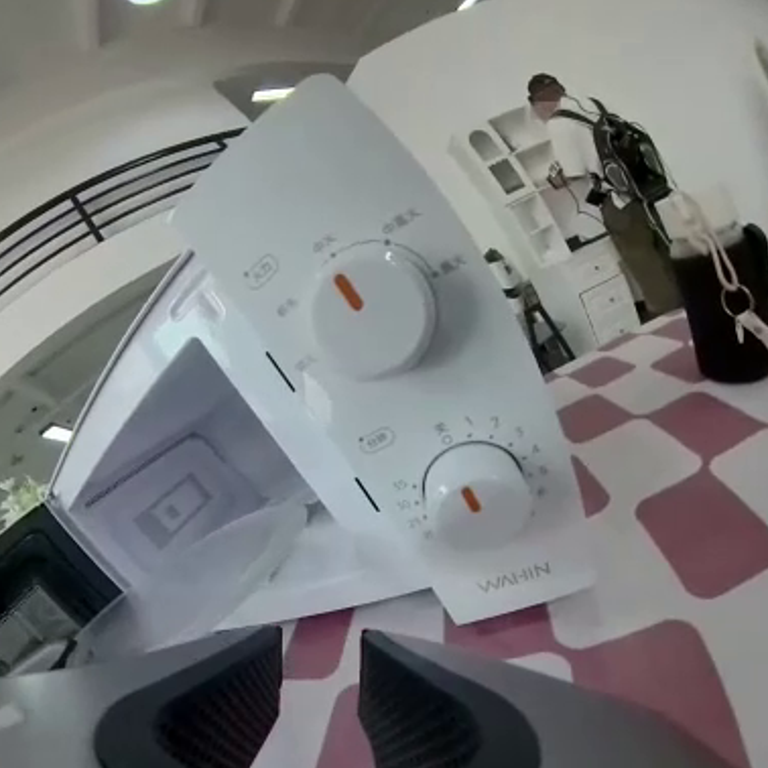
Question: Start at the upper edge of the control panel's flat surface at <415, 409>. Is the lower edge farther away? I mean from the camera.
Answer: yes

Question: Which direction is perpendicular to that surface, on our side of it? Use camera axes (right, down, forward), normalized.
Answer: x=-0.09, y=0.21, z=-0.97

